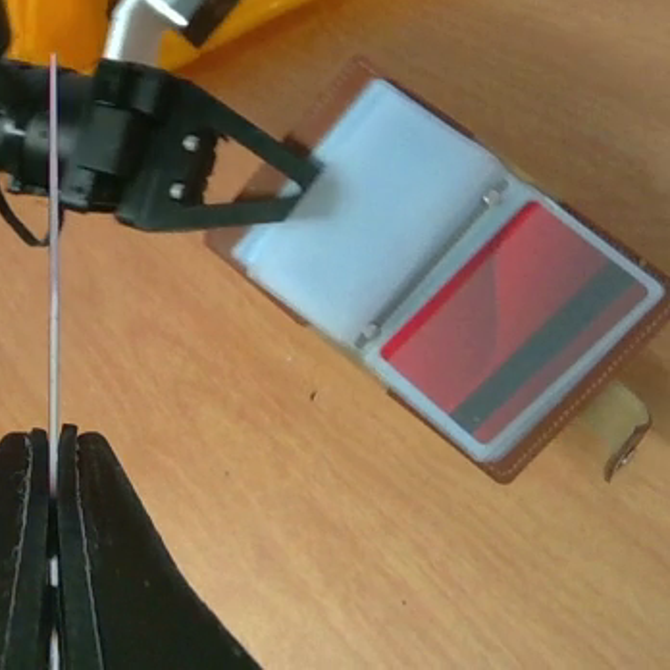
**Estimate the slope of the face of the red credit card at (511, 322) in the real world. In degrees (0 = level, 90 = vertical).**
13 degrees

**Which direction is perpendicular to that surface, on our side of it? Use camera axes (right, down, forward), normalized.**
[-0.27, -0.07, -0.96]

